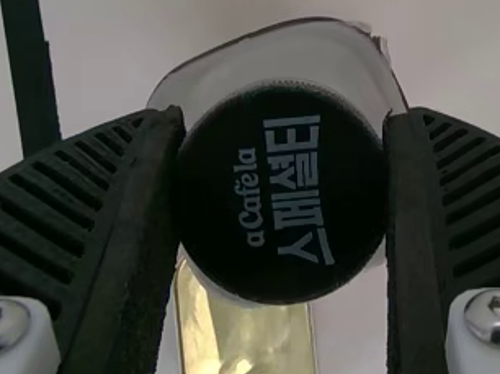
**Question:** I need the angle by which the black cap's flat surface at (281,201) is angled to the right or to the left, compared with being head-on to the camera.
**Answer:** Left by 4°

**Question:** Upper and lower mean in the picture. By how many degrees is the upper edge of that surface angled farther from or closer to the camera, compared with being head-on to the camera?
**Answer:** Closer by 23°

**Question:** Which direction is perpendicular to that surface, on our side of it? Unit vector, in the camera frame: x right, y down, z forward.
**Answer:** (-0.11, 0.37, -0.92)

